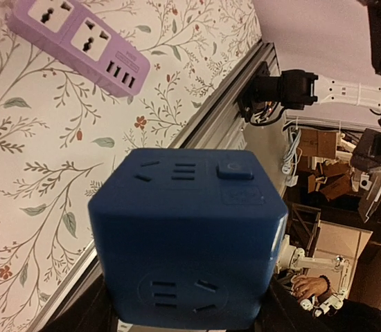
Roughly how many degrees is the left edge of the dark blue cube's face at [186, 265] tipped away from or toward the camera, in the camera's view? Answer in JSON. {"direction": "away", "degrees": 4}
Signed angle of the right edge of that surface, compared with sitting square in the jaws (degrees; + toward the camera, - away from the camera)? 3
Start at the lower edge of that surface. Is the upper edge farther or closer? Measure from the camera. closer
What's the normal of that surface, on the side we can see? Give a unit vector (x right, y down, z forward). (-0.04, 0.32, -0.95)
